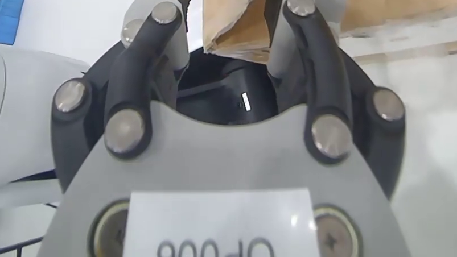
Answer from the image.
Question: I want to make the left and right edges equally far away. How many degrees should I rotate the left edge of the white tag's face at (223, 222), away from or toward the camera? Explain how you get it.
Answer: Normal (right, down, forward): x=-0.03, y=-0.22, z=-0.97
Result: Turn it 2° toward the camera.

